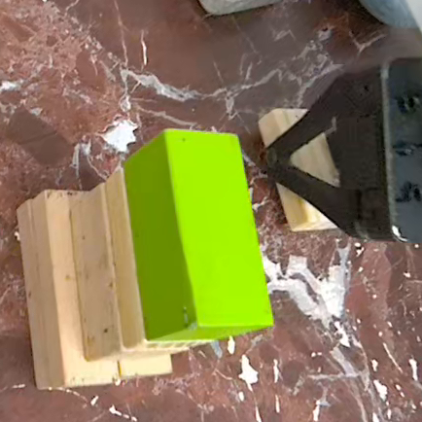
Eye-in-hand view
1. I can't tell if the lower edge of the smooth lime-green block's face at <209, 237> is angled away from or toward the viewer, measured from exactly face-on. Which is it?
Toward.
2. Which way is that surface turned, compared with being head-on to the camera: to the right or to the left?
Right.
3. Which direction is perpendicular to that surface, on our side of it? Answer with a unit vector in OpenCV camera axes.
(0.58, -0.32, -0.75)
